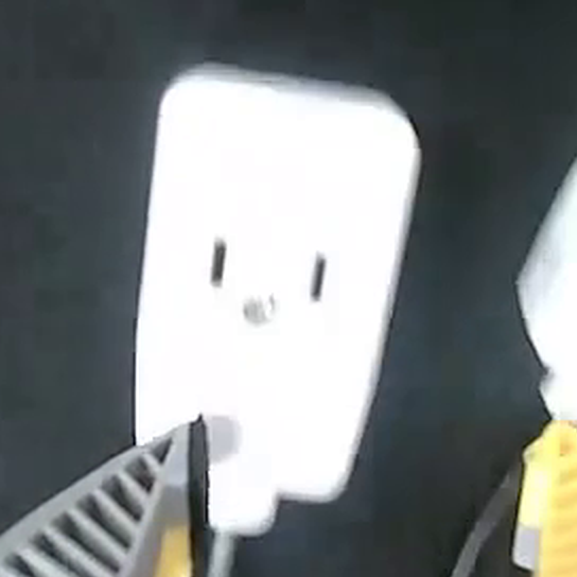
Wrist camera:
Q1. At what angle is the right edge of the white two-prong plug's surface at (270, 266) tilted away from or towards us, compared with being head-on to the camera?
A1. Away by 1°

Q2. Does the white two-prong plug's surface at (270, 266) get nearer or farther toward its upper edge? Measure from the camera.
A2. Nearer

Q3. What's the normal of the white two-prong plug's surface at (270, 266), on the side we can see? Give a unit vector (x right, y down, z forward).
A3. x=0.03, y=0.36, z=-0.93

